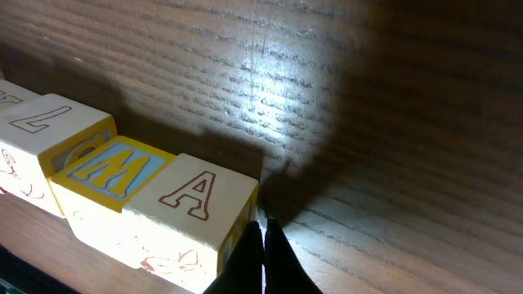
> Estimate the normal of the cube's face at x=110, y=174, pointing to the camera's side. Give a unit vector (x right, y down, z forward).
x=0.11, y=-0.77, z=-0.63
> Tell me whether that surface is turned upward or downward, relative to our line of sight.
upward
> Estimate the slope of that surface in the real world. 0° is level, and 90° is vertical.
86°
